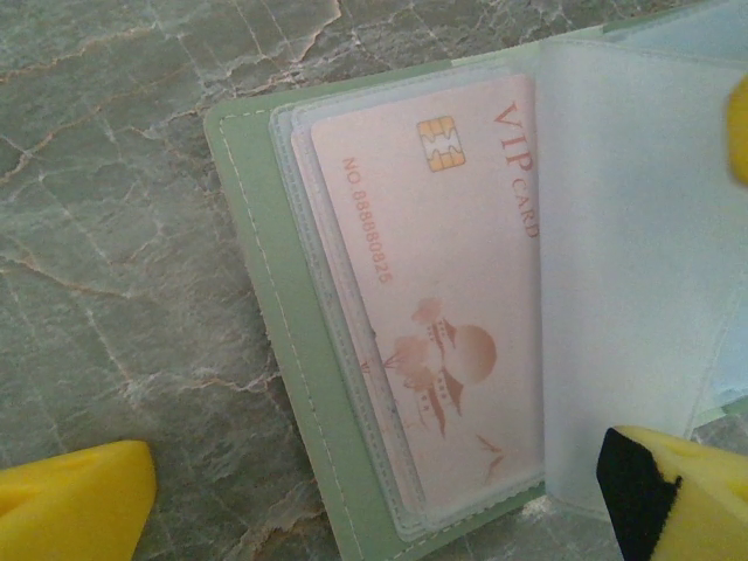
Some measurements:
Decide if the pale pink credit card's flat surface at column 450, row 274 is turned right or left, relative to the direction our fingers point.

Right.

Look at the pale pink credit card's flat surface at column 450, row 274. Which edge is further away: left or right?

Right.

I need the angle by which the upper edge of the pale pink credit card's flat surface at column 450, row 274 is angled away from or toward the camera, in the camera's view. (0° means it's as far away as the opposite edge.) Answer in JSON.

{"direction": "away", "degrees": 3}

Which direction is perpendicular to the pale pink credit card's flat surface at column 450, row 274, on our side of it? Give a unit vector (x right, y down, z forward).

(0.25, -0.03, -0.97)

